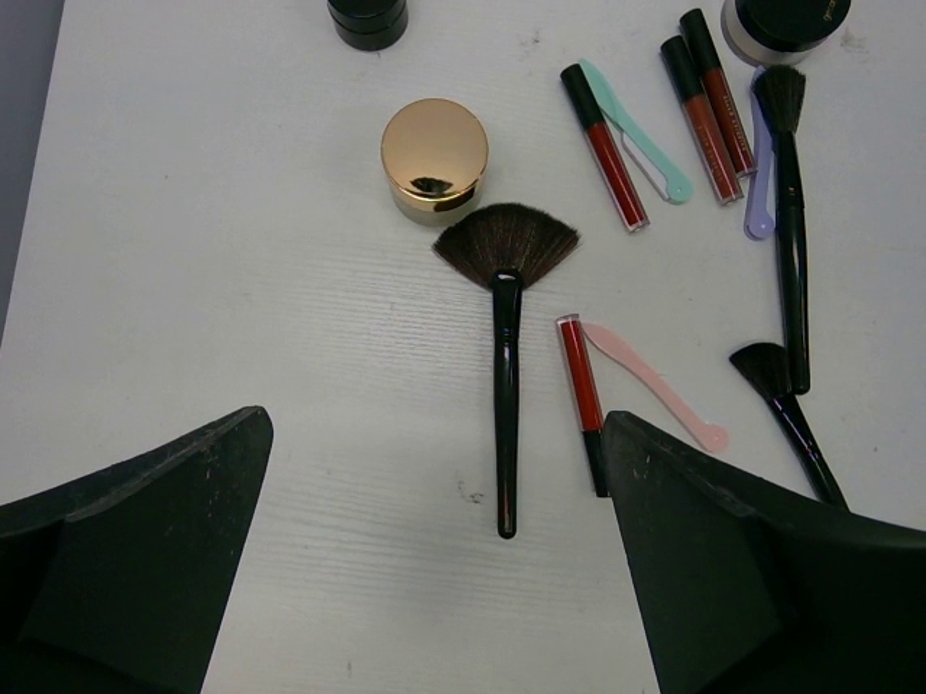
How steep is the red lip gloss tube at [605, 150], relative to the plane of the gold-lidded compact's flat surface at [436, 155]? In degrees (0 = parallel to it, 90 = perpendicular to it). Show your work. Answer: Ends: lower [639, 229]; upper [568, 67]
Axis, upper to lower (right, down, forward): [0.38, 0.92, -0.05]
Other normal: [0.02, -0.05, -1.00]
Result: 1°
